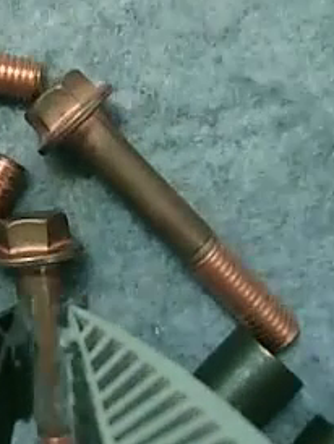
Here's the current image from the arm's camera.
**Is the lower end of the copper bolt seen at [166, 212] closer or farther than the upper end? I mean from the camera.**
Farther

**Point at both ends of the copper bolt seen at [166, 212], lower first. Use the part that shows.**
[289, 343] and [49, 88]

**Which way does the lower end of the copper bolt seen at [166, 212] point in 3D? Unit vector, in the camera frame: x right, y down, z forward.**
(0.66, 0.71, 0.24)

